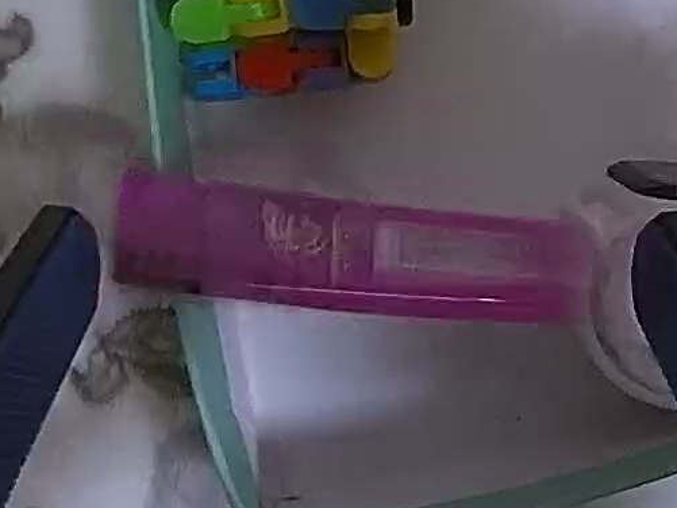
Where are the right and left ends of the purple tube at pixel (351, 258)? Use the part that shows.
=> (589, 278) and (114, 223)
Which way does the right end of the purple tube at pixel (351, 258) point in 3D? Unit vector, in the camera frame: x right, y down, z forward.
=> (0.96, 0.12, 0.25)
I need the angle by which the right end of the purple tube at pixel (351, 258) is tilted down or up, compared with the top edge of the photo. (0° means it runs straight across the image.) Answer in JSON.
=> {"direction": "down", "degrees": 7}
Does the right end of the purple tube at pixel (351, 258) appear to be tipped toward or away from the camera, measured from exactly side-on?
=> Away.
